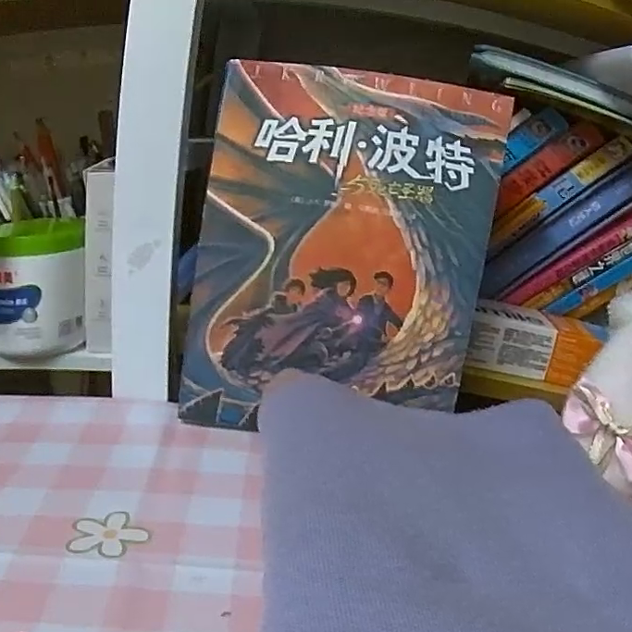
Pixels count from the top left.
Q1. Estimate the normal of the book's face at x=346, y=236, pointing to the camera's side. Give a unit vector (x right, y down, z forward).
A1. [-0.14, 0.03, -0.99]

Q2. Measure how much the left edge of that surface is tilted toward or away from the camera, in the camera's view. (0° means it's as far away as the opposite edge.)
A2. 6° away

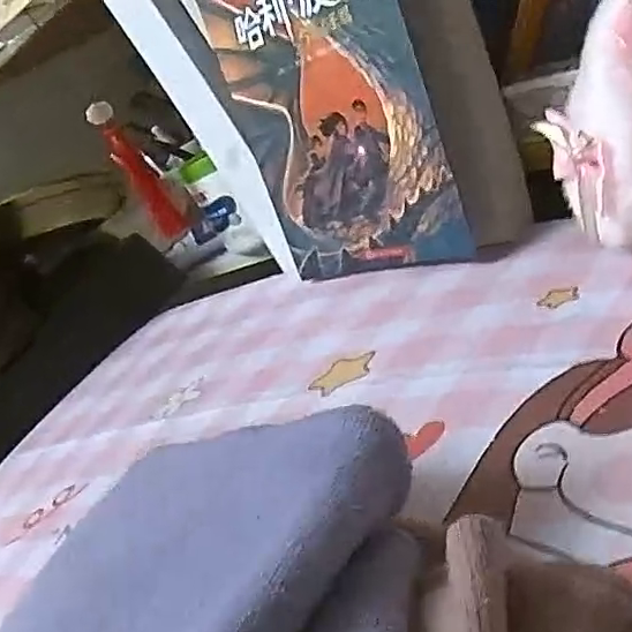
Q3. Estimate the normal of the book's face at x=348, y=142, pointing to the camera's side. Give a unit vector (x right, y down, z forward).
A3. [-0.75, 0.38, -0.54]

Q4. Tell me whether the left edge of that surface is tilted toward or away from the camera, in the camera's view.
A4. Away

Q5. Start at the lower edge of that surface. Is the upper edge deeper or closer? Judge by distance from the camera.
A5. Closer

